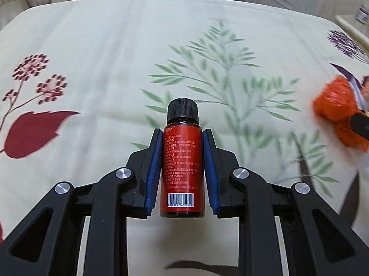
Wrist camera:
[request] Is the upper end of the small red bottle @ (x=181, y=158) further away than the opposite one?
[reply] Yes
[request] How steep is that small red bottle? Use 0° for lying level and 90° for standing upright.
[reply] 5 deg
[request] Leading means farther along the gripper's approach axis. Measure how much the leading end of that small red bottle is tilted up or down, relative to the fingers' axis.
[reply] Up by 36 deg
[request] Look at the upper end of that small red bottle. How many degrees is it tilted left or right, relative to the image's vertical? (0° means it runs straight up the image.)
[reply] Right by 1 deg
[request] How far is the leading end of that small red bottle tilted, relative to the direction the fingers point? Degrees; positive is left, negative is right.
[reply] -1
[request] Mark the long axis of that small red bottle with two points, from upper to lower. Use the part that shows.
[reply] (x=183, y=98) and (x=180, y=217)
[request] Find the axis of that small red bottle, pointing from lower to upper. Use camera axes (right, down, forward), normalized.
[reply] x=0.01, y=-0.91, z=0.41
